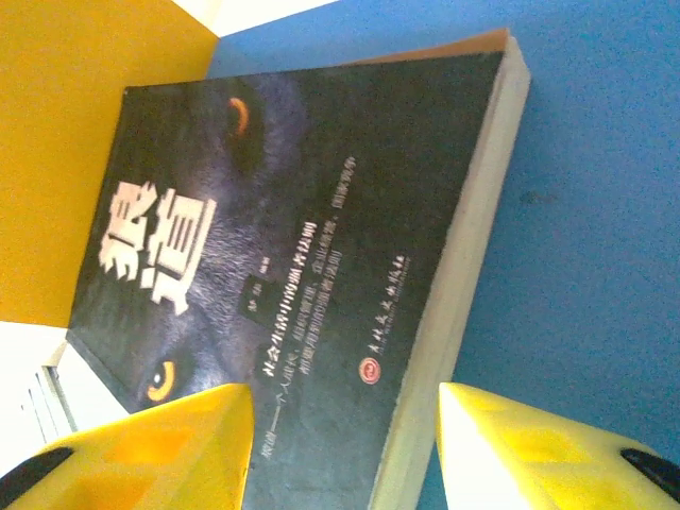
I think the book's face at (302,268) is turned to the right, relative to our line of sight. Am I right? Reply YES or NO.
NO
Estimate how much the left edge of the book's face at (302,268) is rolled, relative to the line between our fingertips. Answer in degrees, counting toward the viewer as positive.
-38
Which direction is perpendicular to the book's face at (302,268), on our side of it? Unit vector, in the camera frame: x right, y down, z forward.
[-0.61, -0.19, -0.77]
